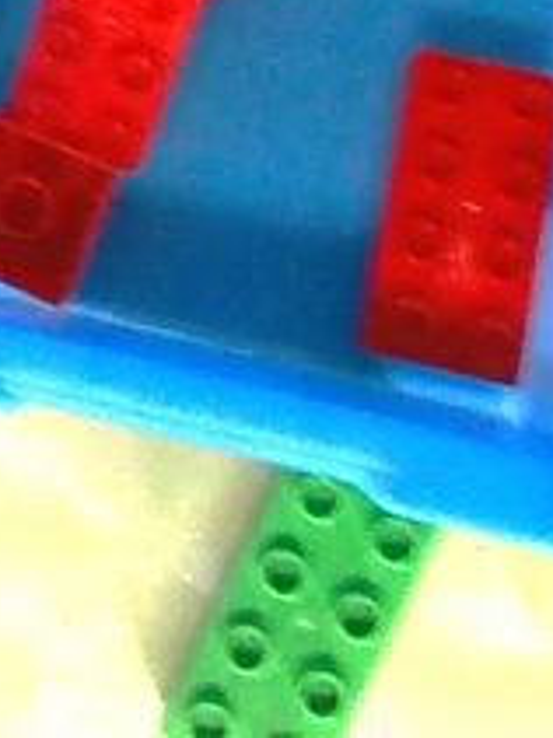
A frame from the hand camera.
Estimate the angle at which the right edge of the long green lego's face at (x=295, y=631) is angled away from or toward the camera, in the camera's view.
Away by 3 degrees
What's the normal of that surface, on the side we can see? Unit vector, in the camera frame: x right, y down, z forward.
[0.04, 0.07, -1.00]
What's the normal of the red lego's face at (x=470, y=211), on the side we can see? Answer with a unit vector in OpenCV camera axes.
[0.00, 0.01, -1.00]
